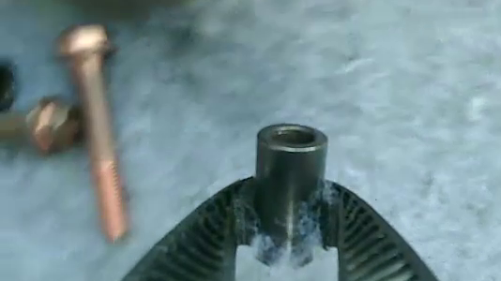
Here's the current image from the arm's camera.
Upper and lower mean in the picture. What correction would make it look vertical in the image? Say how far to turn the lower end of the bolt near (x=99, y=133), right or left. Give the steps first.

Ends: lower (x=118, y=240); upper (x=80, y=25)
Result: Turn it 10 degrees left.

